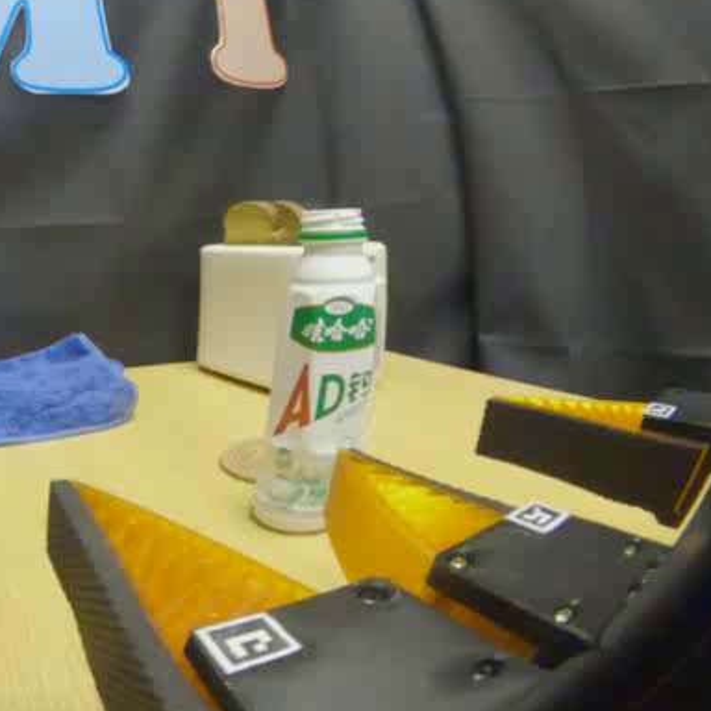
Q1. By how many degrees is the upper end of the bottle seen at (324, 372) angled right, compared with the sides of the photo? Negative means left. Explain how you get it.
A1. Ends: upper (342, 209); lower (280, 530)
Result: 11

